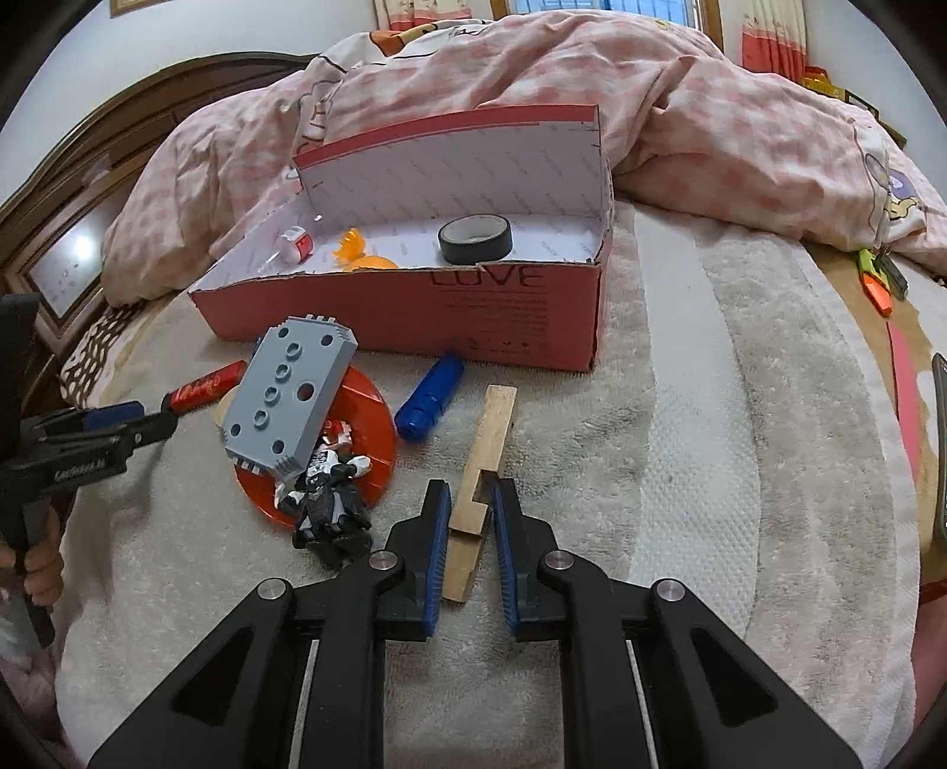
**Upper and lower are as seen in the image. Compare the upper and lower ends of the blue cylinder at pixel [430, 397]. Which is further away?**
upper

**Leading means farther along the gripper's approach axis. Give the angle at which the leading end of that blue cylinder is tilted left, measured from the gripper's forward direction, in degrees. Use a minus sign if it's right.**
-23

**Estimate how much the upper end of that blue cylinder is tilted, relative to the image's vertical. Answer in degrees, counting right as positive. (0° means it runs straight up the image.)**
33

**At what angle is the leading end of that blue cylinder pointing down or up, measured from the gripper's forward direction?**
29 deg up

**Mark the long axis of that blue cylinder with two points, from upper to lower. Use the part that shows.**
[458, 356] and [404, 439]

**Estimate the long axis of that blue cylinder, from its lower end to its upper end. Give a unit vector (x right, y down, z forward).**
[0.35, -0.63, 0.70]

